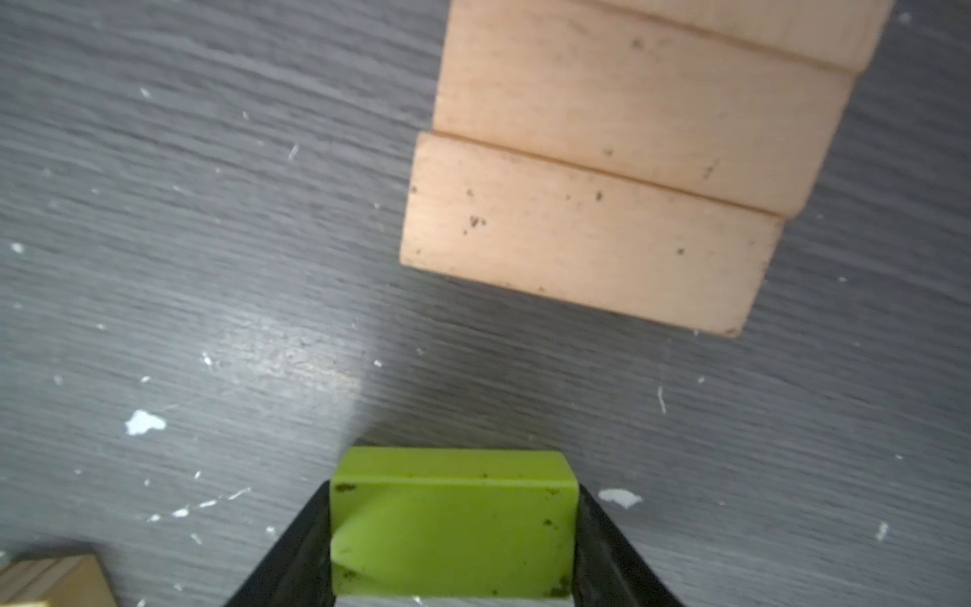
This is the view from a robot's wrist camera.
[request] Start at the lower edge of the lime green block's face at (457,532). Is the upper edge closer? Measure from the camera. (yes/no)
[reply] Yes.
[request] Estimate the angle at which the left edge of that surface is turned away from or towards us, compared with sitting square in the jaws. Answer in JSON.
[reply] {"direction": "towards", "degrees": 1}
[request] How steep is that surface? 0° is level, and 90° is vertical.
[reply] 9°.
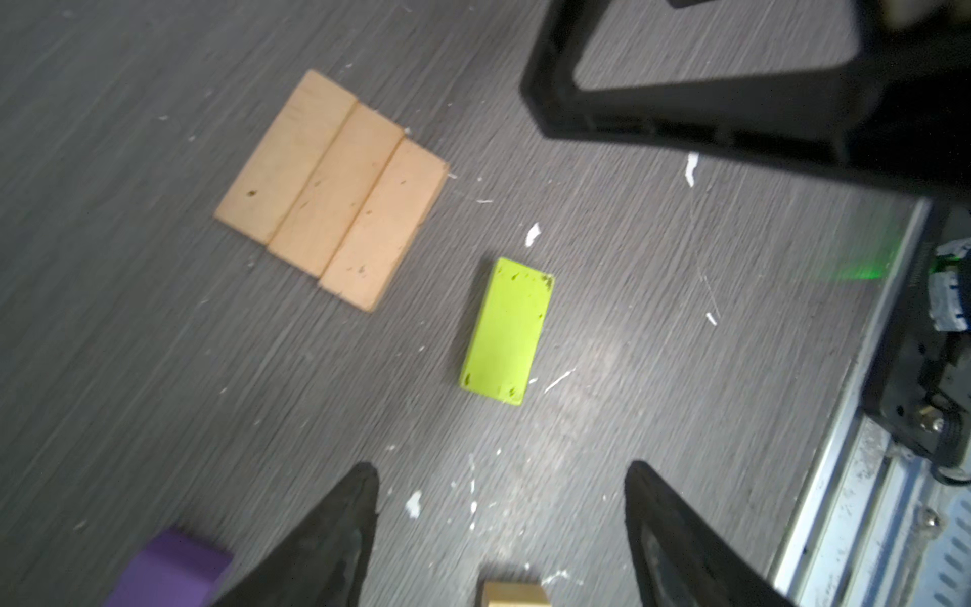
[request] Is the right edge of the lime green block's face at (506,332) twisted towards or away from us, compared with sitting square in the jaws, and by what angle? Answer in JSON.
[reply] {"direction": "away", "degrees": 10}
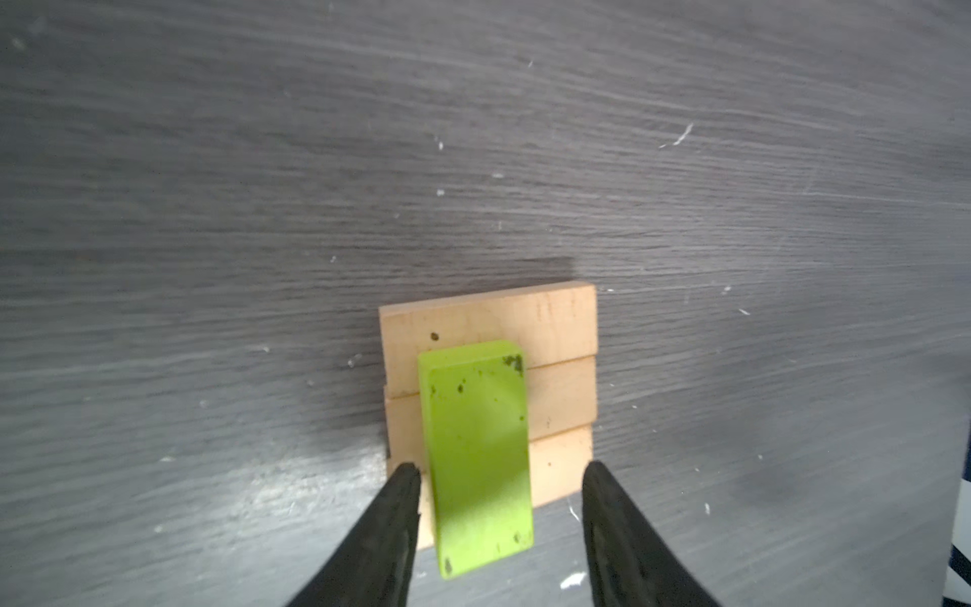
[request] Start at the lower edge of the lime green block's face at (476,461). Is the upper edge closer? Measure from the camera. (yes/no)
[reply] Yes.
